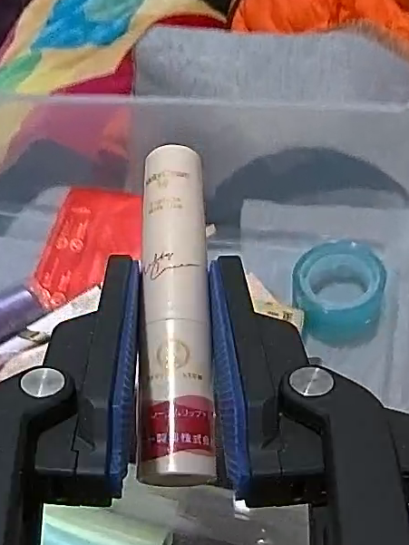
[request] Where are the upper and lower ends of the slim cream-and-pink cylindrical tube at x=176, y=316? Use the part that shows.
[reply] x=171, y=144 and x=181, y=486
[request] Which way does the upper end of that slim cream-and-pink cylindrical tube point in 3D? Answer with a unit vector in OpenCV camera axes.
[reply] (-0.06, -0.82, 0.57)
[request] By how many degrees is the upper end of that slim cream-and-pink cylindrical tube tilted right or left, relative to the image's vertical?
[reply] 2 degrees left.
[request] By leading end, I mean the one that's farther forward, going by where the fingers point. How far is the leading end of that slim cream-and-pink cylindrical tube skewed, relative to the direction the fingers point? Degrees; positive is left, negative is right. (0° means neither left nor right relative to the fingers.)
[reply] 1
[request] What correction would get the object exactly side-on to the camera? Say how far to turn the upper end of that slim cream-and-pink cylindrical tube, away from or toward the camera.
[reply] Turn it 34 degrees toward the camera.
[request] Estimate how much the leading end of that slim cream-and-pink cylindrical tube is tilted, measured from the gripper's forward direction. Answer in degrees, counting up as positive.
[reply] 26
